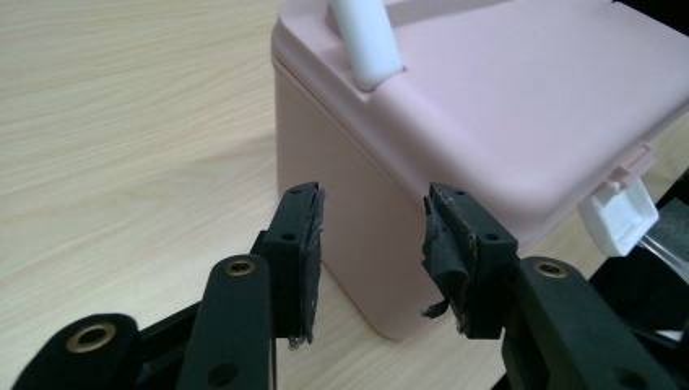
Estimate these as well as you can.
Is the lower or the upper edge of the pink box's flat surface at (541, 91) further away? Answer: upper
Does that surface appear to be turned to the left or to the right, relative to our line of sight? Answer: right
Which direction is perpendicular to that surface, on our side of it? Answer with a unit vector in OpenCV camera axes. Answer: x=0.17, y=-0.57, z=-0.81
